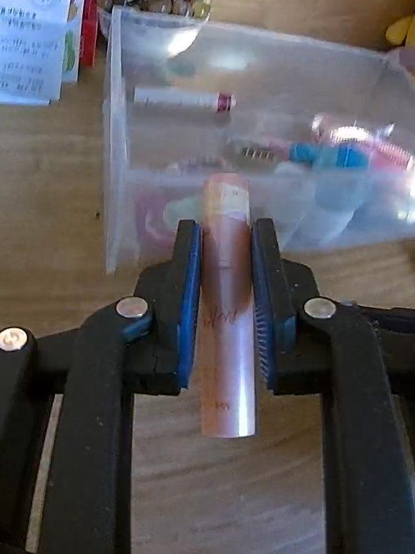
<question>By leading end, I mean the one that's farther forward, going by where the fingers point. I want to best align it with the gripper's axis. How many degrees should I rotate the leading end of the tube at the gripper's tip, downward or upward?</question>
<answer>Turn it down by 43 degrees</answer>
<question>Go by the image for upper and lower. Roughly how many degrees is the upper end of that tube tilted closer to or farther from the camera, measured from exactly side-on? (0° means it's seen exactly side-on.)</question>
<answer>Farther by 7 degrees</answer>
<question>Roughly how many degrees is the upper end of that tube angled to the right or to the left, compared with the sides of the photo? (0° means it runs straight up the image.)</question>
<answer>Left by 2 degrees</answer>
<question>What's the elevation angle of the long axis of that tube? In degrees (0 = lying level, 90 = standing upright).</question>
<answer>19 degrees</answer>
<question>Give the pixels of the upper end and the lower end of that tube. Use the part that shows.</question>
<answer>(223,173) and (230,437)</answer>
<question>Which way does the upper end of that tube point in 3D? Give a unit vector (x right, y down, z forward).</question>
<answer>[-0.01, -0.98, 0.19]</answer>
